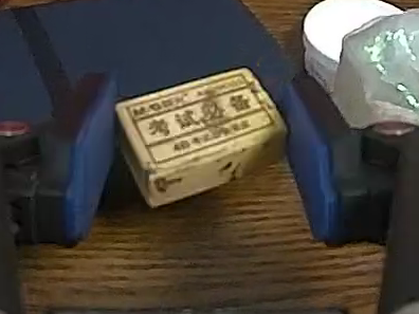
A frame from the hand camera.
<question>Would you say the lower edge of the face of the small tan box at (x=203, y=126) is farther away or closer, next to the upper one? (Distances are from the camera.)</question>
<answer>Closer.</answer>
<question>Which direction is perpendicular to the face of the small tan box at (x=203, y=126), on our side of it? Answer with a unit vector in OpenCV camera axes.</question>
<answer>(0.07, -0.55, -0.83)</answer>
